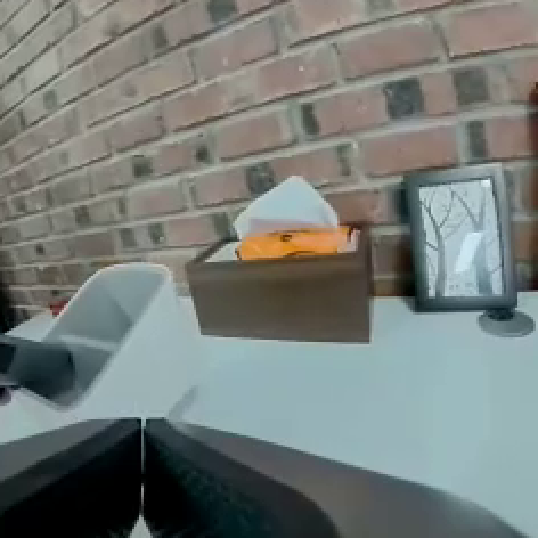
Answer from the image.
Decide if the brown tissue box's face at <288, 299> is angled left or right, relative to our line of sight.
left

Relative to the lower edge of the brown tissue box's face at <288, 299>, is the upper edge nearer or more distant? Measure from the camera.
nearer

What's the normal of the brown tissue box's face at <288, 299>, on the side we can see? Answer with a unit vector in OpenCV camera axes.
(-0.29, 0.36, -0.89)

